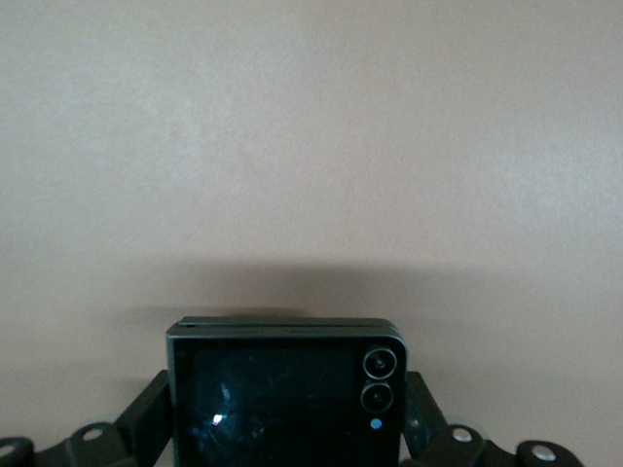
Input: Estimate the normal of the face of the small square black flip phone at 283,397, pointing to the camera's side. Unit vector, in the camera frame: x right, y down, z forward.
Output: [0.05, 0.09, -0.99]
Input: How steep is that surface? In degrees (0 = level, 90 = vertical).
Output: 4 deg
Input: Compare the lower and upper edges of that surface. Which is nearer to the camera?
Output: Upper
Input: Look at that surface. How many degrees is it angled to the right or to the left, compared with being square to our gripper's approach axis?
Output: Right by 3 deg
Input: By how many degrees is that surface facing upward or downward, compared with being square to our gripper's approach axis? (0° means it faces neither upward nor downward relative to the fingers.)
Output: Down by 1 deg
